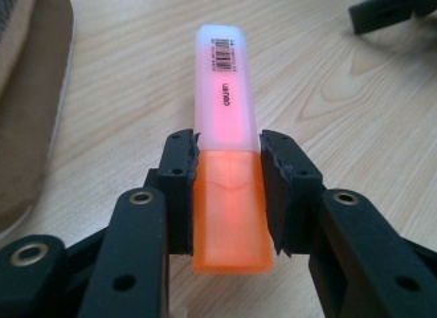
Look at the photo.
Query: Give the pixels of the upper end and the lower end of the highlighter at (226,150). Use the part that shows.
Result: (221,24) and (231,273)
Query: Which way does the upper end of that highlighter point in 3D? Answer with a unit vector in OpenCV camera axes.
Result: (-0.02, -0.88, 0.47)
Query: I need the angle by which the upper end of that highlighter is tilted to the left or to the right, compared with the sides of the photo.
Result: Left by 2 degrees
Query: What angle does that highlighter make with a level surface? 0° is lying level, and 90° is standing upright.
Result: 7 degrees
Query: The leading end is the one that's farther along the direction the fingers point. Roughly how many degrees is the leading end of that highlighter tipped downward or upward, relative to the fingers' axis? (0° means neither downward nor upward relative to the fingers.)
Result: Up by 45 degrees
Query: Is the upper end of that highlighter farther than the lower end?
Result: Yes
